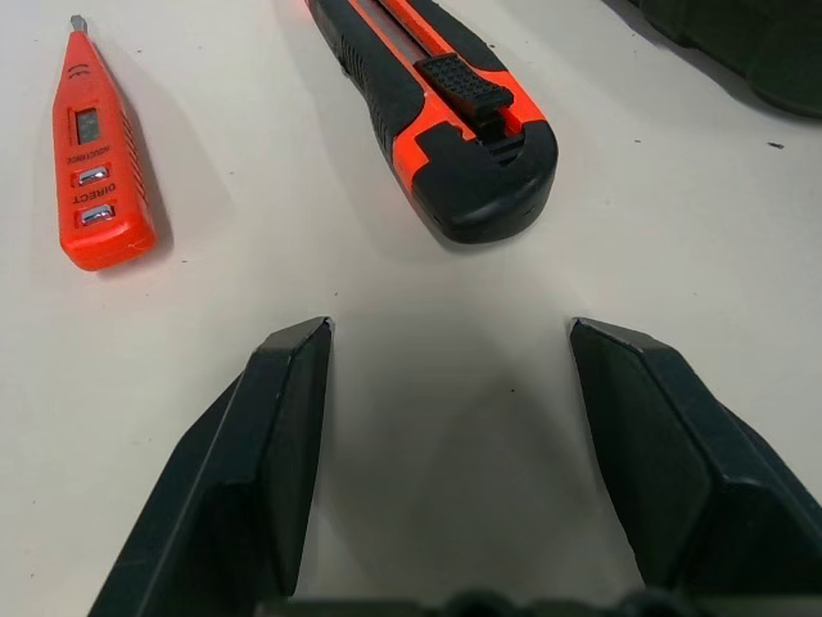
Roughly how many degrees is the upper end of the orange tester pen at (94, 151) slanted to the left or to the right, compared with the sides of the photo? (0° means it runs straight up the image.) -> 7° left
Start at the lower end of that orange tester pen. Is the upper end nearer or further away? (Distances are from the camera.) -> further away
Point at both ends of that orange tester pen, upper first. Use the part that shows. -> (78, 15) and (107, 269)
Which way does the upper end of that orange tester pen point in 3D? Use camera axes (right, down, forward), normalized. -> (-0.40, -0.74, 0.53)
